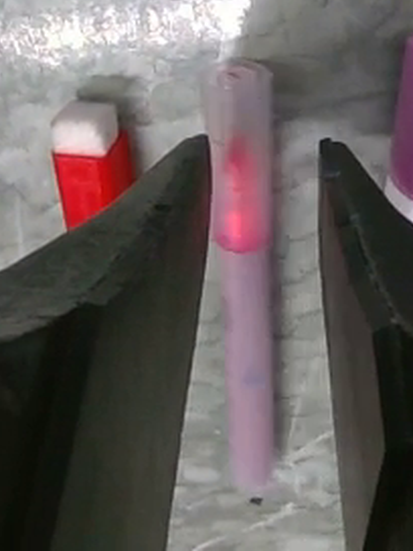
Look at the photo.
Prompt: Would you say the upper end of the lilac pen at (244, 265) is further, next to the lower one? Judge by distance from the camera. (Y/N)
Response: N

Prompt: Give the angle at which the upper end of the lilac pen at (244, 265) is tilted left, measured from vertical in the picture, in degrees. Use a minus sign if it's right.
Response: 2

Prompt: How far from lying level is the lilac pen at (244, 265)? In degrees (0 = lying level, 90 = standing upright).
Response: 2 deg.

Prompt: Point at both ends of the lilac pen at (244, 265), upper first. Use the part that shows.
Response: (236, 59) and (254, 497)

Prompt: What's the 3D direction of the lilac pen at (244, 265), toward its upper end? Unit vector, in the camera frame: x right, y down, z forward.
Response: x=-0.06, y=-0.73, z=-0.68

